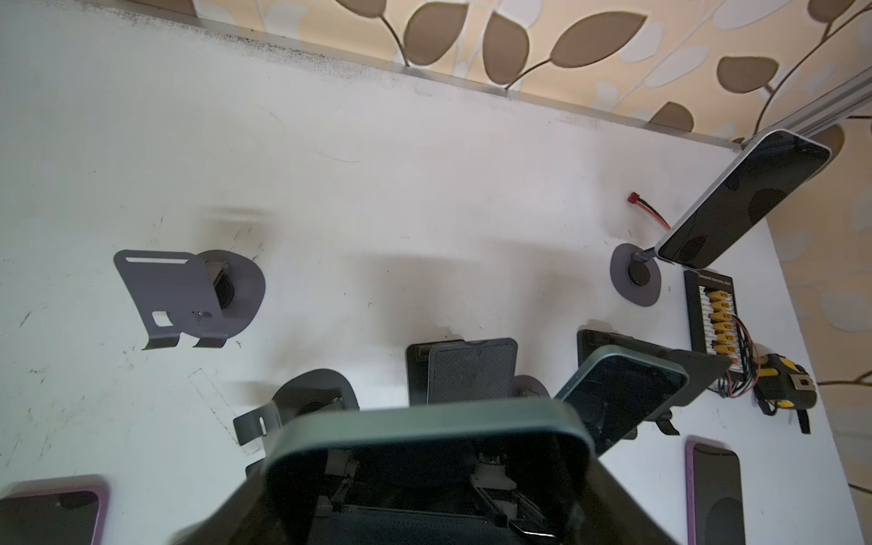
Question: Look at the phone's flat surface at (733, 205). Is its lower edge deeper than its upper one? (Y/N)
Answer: Y

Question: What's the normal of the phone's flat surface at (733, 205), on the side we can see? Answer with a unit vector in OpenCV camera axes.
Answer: (-0.09, 0.67, -0.74)

